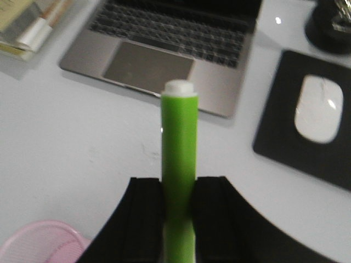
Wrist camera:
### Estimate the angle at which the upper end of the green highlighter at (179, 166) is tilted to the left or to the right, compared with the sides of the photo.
0 degrees.

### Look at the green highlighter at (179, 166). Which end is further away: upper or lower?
Lower.

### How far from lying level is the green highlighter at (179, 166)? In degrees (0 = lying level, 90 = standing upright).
43 degrees.

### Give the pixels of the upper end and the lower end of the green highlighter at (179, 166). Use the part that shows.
(179, 79) and (178, 262)

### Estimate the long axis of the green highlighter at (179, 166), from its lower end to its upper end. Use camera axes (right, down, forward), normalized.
x=0.00, y=-0.96, z=-0.29

